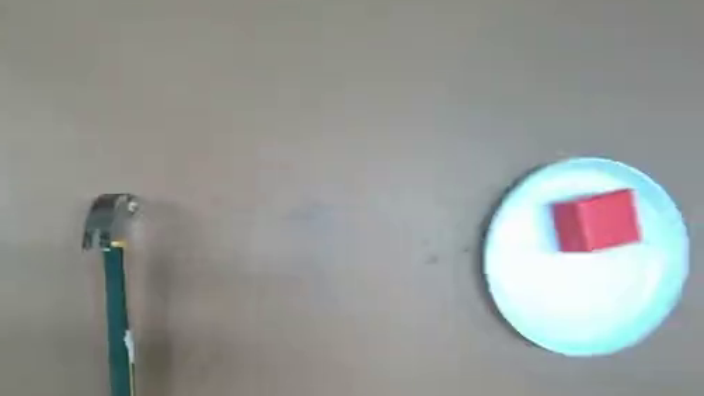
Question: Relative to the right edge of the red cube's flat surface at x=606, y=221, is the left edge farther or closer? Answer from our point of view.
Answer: Closer.

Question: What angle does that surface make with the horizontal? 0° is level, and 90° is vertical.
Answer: 2 deg.

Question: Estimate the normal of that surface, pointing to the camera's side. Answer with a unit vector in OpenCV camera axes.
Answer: (0.15, -0.10, -0.98)

